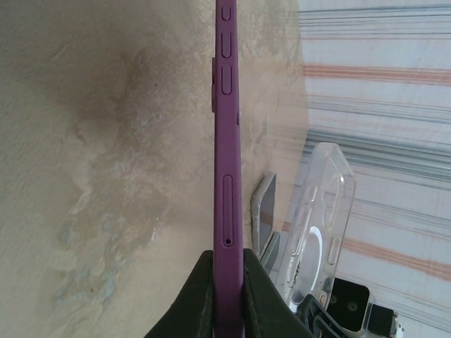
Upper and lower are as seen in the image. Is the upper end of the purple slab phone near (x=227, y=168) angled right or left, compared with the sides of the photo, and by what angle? 1° left
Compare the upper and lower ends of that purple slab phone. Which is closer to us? Lower
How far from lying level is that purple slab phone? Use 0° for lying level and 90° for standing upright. 19°
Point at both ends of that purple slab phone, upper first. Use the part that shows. (x=223, y=0) and (x=230, y=337)
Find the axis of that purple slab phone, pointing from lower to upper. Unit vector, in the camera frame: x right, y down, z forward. (-0.02, -0.96, 0.29)
